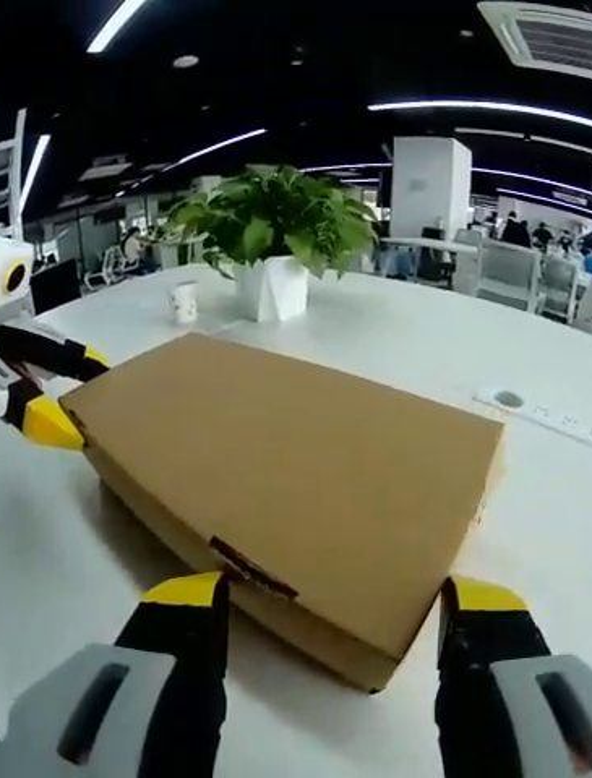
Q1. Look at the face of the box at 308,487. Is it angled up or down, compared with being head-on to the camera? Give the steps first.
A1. Normal (right, down, forward): (-0.06, -0.87, -0.50)
Result: up

